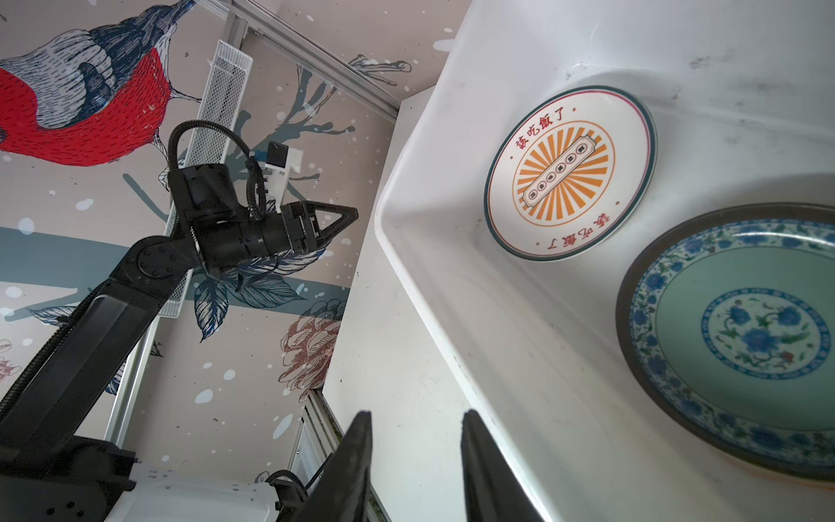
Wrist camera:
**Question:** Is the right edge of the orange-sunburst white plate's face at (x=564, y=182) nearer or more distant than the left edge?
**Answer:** nearer

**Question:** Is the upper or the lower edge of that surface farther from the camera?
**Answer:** upper

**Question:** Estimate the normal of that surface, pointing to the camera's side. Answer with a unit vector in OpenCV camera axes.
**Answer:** x=-0.78, y=-0.21, z=-0.58

